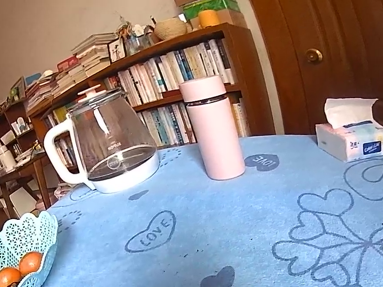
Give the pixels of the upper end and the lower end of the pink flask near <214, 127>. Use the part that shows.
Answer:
<199, 77> and <228, 179>
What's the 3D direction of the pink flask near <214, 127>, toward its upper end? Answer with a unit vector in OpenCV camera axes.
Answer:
x=-0.27, y=-0.93, z=-0.27
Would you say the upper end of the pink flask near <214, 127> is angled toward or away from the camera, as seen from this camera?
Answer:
Toward.
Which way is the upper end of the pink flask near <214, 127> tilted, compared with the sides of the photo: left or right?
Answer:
Left.
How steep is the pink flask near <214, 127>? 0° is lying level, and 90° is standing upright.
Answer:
88°.
